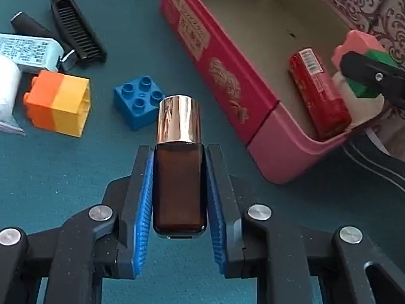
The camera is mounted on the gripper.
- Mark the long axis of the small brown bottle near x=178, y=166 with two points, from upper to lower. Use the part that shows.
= x=180, y=94 and x=176, y=237
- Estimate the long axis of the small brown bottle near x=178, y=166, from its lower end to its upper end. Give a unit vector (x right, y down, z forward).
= [-0.01, -0.93, 0.37]
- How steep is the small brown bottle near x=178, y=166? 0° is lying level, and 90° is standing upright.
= 8 degrees
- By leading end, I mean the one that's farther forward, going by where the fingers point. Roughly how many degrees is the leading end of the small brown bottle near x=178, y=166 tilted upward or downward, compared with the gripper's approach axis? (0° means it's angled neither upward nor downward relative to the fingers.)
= 39 degrees upward
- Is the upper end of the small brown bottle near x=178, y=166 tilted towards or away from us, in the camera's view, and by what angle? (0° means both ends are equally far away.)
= 20 degrees away from us
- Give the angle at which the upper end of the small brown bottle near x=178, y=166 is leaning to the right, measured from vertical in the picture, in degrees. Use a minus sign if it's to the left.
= 1
